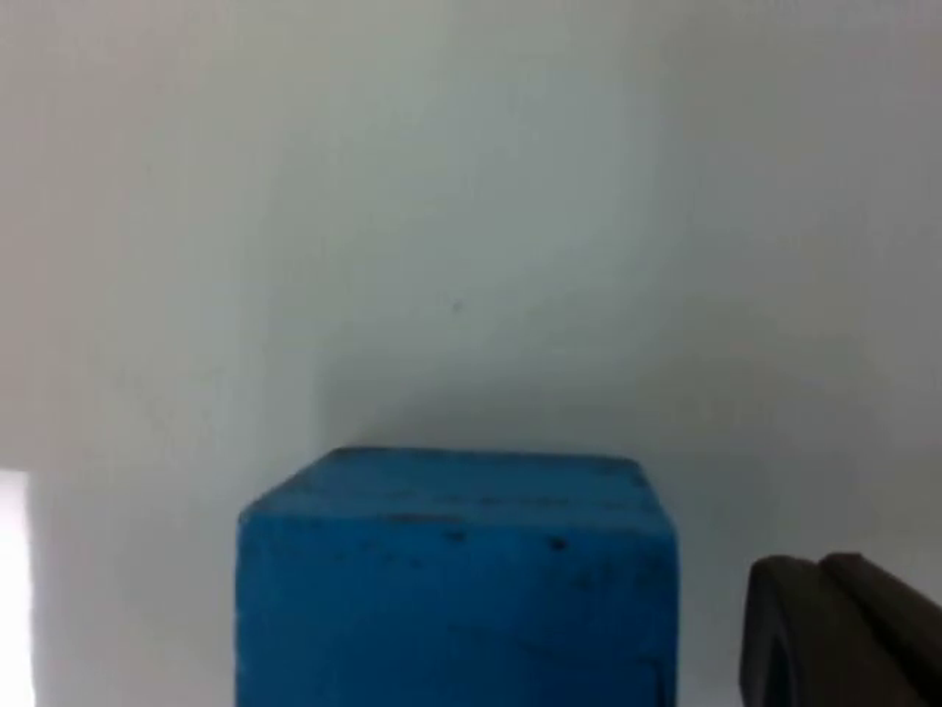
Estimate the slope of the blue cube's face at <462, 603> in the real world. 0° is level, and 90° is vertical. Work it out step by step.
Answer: Normal (right, down, forward): (-0.11, -0.03, -0.99)
Up: (-0.12, 0.03, -0.99)
Result: 3 degrees
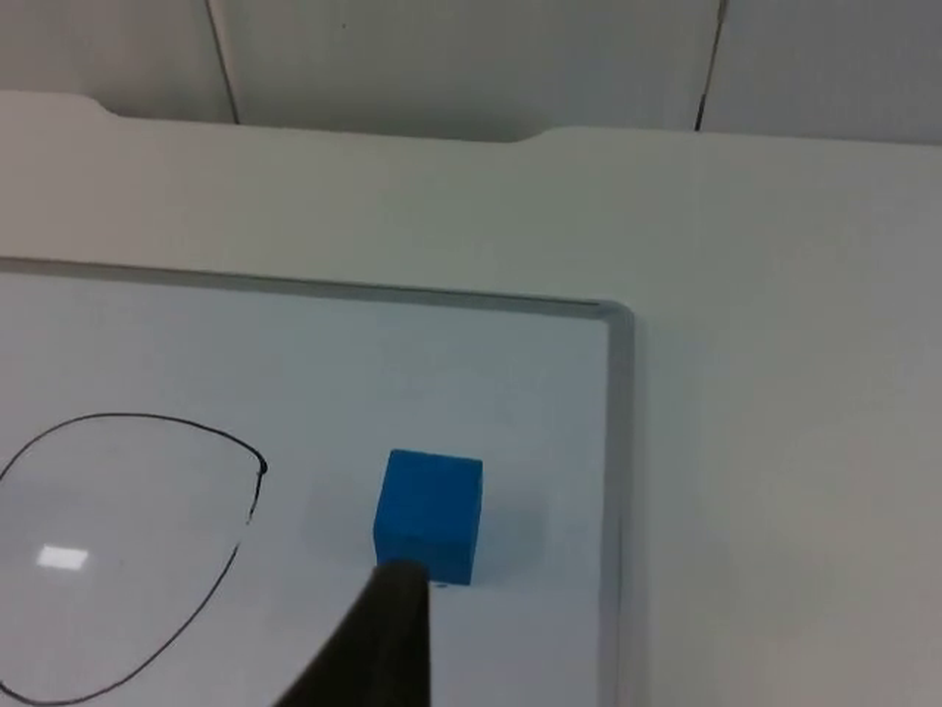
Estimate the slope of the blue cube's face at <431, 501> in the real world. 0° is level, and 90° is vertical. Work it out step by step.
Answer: Normal (right, down, forward): (-0.01, -0.64, -0.77)
Up: (-0.01, -0.66, -0.75)
Result: 1 degree
